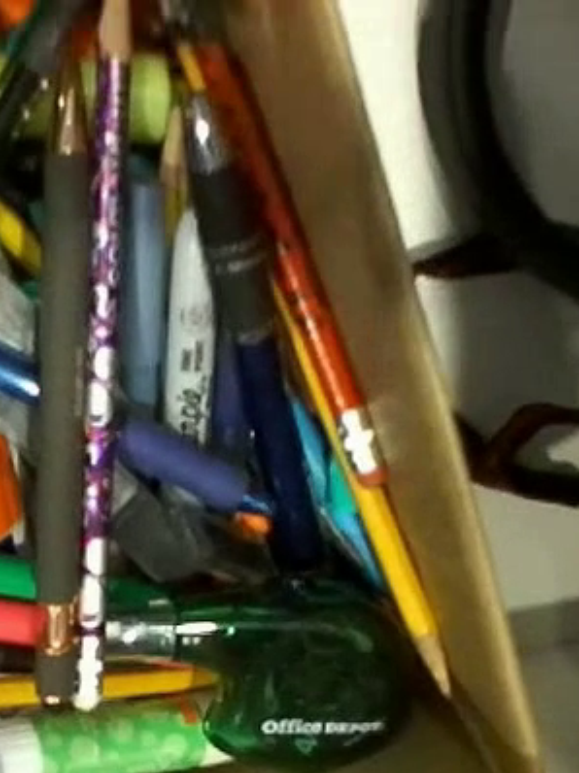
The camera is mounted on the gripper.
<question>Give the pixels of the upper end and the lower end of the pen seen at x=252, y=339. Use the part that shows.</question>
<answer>x=193, y=92 and x=307, y=570</answer>
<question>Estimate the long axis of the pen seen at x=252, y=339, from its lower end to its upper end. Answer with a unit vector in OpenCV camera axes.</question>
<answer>(-0.21, -0.86, -0.47)</answer>
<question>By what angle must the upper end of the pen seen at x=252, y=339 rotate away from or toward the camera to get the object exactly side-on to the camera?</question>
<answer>turn it away from the camera by 27°</answer>
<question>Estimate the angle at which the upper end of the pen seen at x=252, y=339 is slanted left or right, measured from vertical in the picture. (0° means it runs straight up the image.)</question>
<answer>left by 13°</answer>
